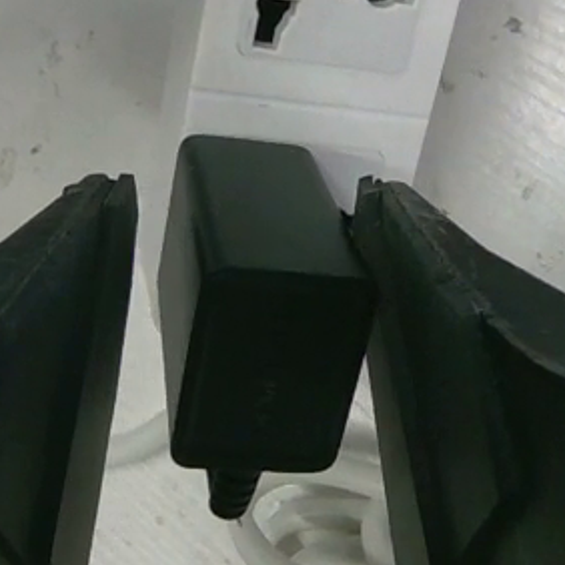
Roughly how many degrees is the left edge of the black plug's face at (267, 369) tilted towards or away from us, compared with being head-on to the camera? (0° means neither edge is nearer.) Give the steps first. Normal (right, down, forward): [0.12, 0.52, -0.85]
Result: towards by 8 degrees
